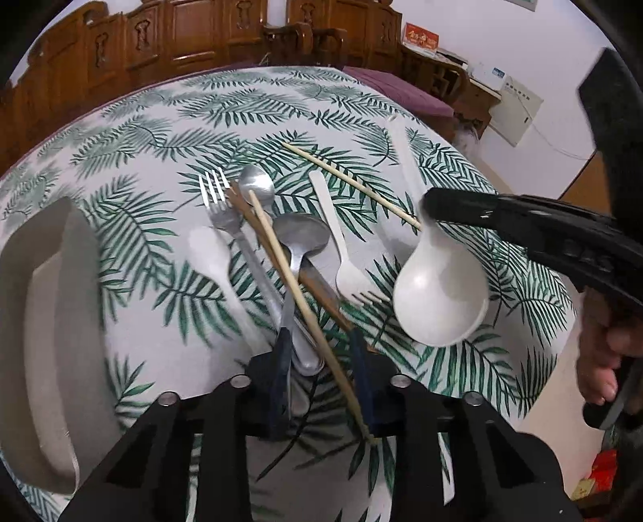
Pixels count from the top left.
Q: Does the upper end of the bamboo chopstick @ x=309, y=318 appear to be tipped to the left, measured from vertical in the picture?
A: yes
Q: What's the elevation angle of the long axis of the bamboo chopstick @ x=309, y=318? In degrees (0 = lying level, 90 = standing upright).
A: 6 deg
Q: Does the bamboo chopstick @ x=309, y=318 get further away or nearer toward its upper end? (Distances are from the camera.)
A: further away
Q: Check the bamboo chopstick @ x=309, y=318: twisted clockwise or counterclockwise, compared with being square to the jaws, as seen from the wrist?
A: CCW
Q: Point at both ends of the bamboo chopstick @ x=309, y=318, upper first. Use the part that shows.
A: x=250, y=190 and x=374, y=442
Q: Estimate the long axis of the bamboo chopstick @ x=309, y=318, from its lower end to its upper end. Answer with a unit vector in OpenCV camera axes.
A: [-0.44, -0.83, 0.34]
